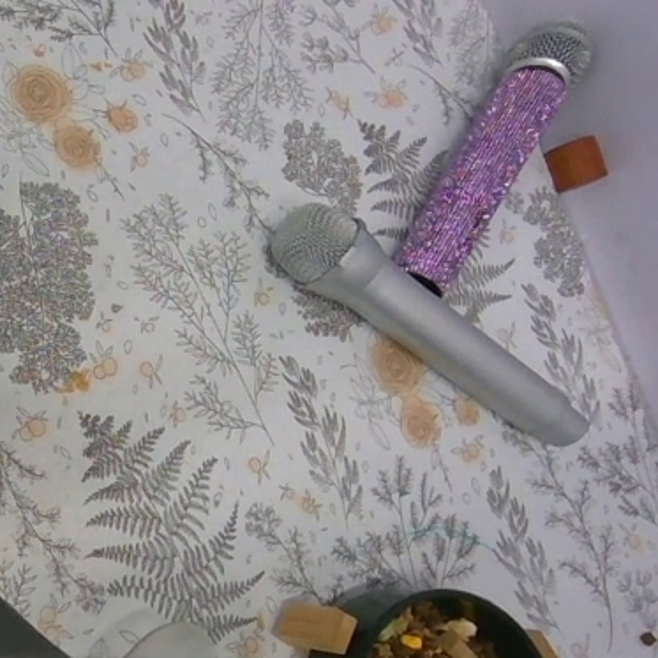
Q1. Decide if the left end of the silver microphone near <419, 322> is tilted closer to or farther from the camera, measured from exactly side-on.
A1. Closer

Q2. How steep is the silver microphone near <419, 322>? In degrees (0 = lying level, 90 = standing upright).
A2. 5 degrees

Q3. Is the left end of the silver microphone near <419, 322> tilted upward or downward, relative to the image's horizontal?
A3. Up

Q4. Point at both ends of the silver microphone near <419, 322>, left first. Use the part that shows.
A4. <283, 219> and <576, 439>

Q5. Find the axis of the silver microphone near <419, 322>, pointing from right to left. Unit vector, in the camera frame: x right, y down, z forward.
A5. [-0.68, -0.56, -0.47]

